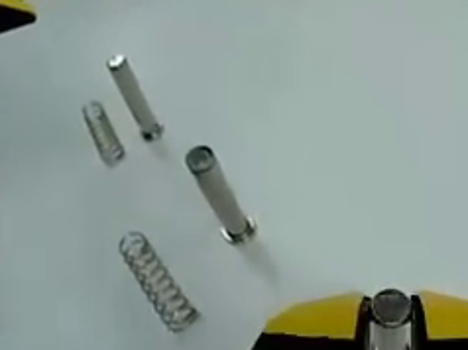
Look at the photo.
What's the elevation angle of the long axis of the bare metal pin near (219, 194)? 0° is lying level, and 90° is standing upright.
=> 89 degrees
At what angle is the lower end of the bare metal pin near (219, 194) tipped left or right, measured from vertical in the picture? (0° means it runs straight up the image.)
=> 28 degrees right
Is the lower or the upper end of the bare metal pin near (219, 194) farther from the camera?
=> Lower
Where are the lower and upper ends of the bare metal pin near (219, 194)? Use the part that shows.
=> (244, 240) and (195, 147)
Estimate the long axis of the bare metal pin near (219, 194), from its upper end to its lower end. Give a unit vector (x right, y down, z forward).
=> (0.27, 0.60, 0.75)
